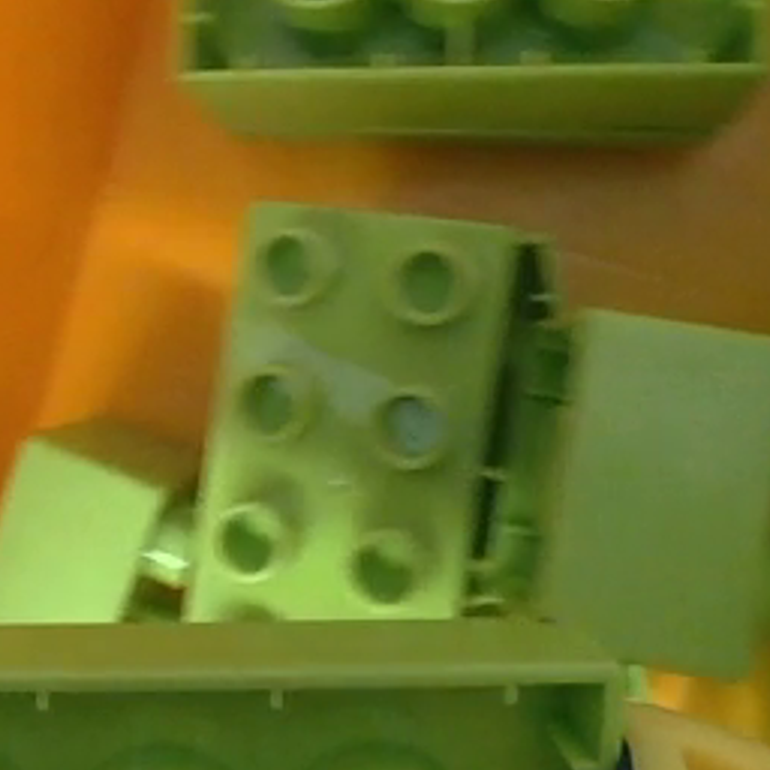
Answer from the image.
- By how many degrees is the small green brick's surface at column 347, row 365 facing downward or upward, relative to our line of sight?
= 0 deg.
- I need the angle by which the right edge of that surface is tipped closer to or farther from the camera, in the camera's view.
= 5 deg closer to the camera.
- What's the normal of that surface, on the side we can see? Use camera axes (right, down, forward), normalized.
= [-0.06, 0.02, -1.00]
